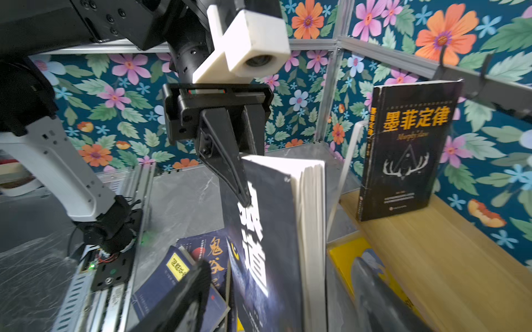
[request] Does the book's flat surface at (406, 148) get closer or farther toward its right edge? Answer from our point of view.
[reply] Farther
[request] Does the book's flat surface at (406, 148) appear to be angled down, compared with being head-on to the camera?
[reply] Yes
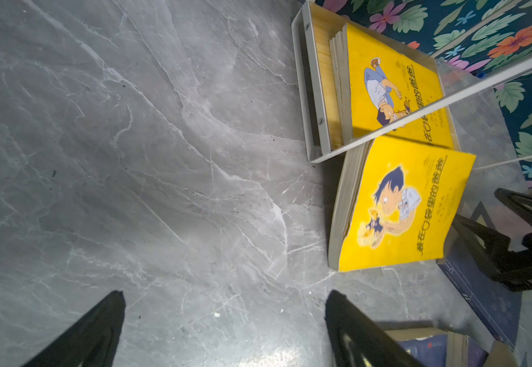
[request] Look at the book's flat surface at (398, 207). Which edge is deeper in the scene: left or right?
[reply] The right edge
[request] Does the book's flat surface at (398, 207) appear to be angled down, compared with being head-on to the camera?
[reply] Yes
